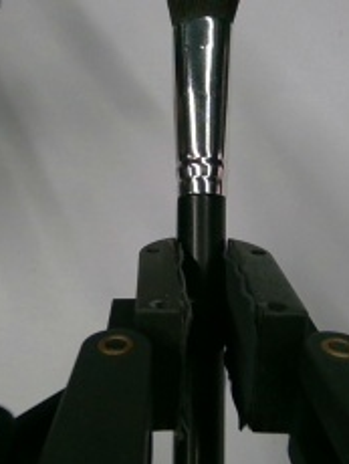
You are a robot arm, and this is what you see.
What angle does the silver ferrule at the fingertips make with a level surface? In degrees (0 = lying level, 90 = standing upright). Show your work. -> Ends: lower (200, 194); upper (201, 17)
Axis, upper to lower (right, down, forward): x=0.00, y=1.00, z=0.06
Up: x=-0.11, y=-0.41, z=-0.91
Result: 28°
